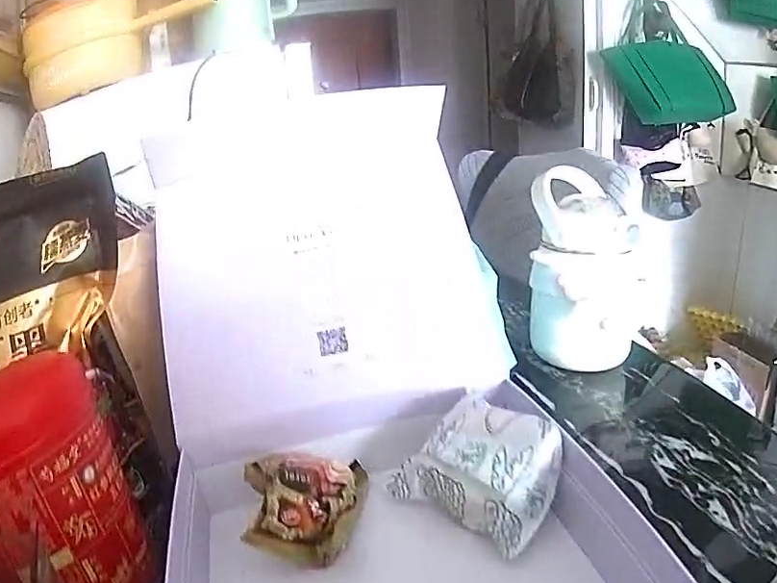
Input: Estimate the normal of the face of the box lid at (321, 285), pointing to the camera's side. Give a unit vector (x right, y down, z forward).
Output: x=0.09, y=-0.48, z=-0.87
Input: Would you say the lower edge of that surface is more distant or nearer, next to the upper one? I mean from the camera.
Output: nearer
